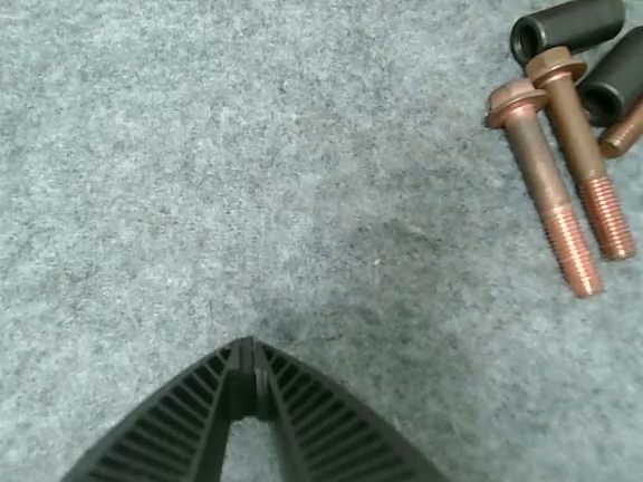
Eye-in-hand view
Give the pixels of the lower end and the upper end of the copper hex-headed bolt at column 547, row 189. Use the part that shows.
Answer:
column 587, row 296 and column 508, row 83
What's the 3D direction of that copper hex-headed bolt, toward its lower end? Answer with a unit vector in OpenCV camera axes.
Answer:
[0.25, 0.94, -0.24]
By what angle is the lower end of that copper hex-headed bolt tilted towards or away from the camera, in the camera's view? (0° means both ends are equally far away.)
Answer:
13° towards the camera
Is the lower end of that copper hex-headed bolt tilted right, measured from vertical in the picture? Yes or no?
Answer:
yes
